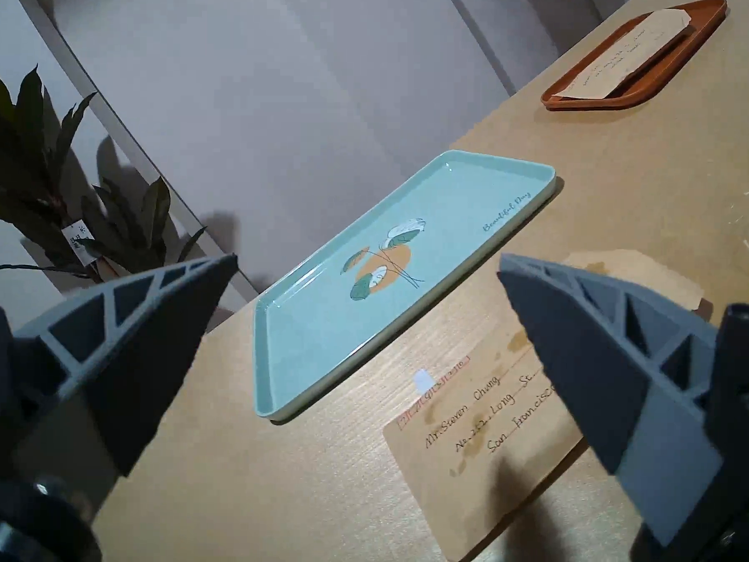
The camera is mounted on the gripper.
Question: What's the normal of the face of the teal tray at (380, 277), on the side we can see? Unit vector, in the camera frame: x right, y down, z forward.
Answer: (-0.57, -0.68, -0.46)

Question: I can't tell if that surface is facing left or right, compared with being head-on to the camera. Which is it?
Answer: Left

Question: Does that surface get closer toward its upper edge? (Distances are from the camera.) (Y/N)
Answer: N

